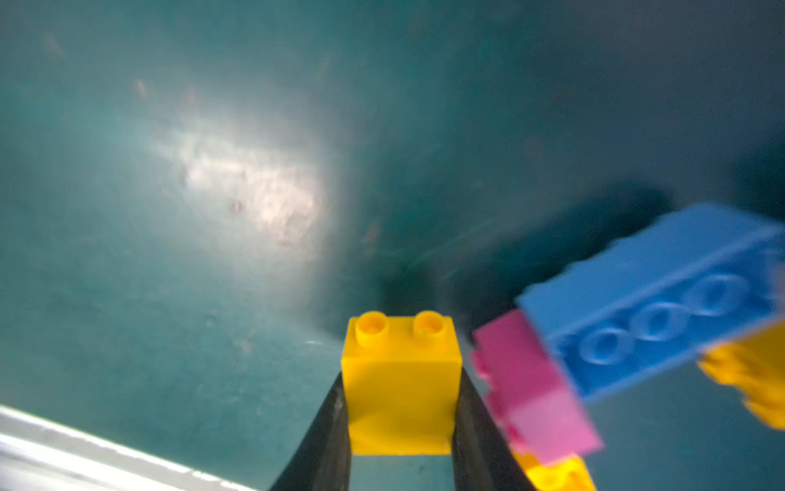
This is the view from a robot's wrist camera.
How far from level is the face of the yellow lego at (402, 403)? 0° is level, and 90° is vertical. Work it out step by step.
Normal (right, down, forward): (-0.02, 0.36, -0.93)
Up: (0.04, 0.43, -0.90)
Result: 5 degrees.
